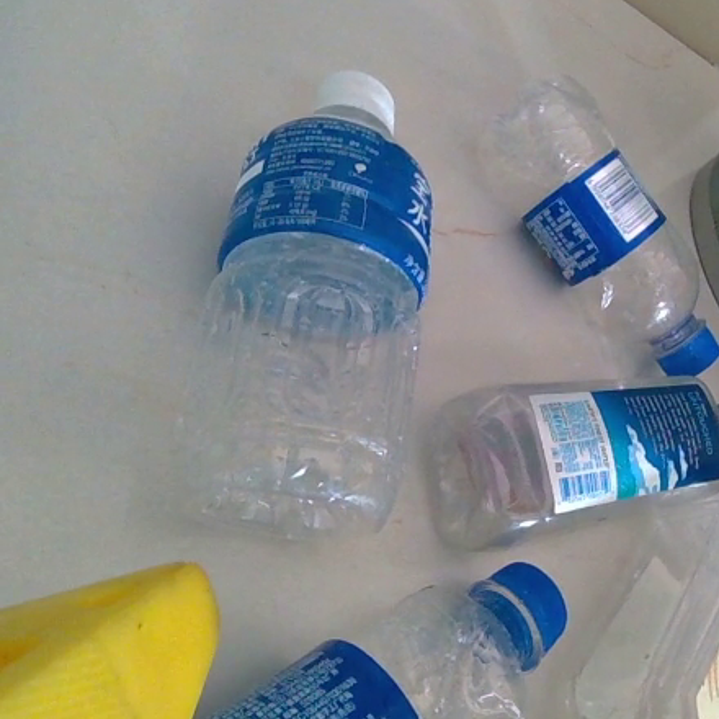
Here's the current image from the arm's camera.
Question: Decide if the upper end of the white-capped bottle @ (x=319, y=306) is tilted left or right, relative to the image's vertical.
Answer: Right

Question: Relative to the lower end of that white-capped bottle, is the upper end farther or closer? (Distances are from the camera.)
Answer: Farther

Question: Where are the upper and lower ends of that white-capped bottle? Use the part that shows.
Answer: (x=355, y=71) and (x=285, y=538)

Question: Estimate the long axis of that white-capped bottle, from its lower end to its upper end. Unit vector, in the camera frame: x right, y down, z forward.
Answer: [0.10, -0.92, 0.38]

